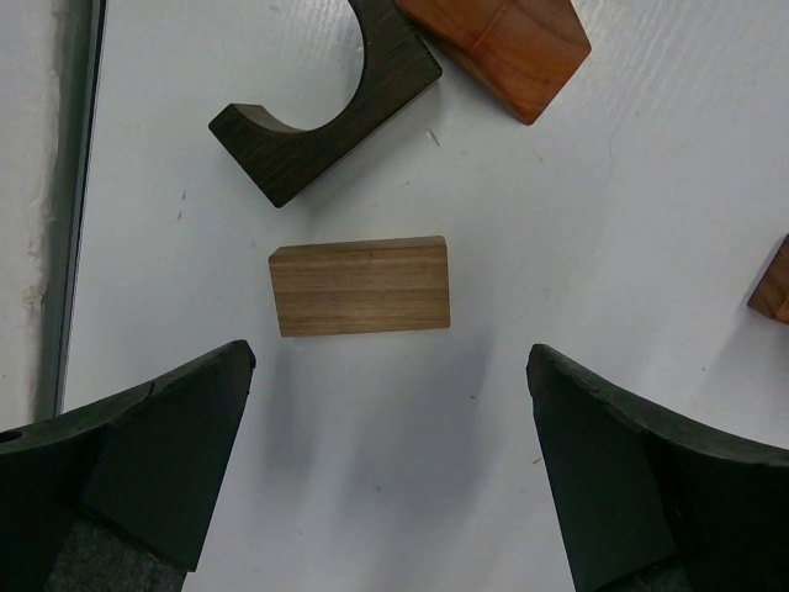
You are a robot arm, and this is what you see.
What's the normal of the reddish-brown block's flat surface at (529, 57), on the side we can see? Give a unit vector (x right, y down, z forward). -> [0.54, 0.65, -0.54]
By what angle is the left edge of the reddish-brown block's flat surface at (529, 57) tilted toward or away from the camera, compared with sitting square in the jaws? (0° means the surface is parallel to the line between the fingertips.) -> toward the camera by 34 deg
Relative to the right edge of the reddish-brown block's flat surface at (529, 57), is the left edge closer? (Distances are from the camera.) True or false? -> true
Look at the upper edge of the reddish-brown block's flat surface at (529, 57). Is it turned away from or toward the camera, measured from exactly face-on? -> toward the camera
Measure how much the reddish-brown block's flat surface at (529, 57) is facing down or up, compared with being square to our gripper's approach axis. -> down by 1 deg
